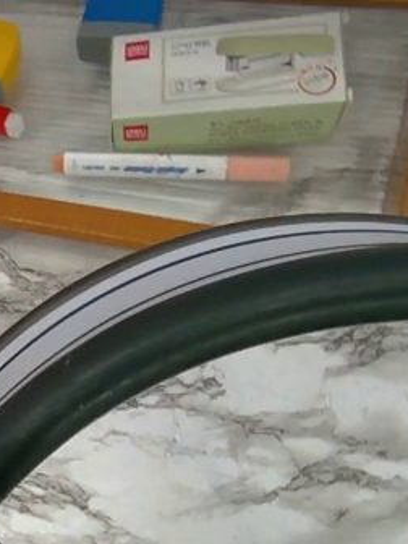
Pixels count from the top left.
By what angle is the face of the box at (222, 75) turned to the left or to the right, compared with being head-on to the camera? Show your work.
Normal (right, down, forward): (0.06, -0.41, -0.91)
Result: 4 degrees right

